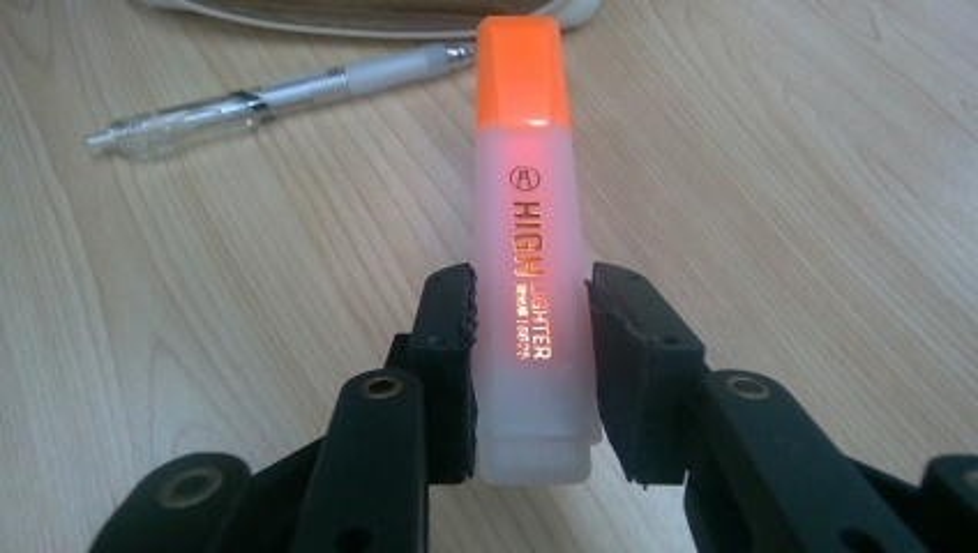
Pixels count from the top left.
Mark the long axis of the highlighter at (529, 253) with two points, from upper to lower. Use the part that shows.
(519, 14) and (539, 483)
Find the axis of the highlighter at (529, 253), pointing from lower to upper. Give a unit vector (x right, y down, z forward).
[-0.01, -0.94, 0.34]
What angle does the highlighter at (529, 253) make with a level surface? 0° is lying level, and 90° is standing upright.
4°.
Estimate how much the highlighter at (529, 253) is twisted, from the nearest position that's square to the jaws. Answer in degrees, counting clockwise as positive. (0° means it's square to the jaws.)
-1
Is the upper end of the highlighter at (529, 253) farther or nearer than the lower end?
Farther.
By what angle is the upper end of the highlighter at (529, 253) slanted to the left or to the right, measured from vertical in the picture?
Left by 2°.
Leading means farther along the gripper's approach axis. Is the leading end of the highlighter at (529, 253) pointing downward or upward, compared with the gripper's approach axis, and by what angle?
Up by 52°.
